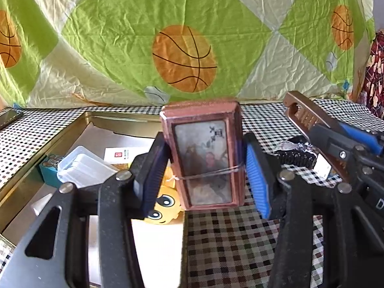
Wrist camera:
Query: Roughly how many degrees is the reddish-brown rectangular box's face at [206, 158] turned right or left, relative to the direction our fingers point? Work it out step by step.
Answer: Normal (right, down, forward): x=-0.05, y=0.44, z=-0.90
Fingers: x=0.05, y=-0.53, z=0.85
Result: 0 degrees
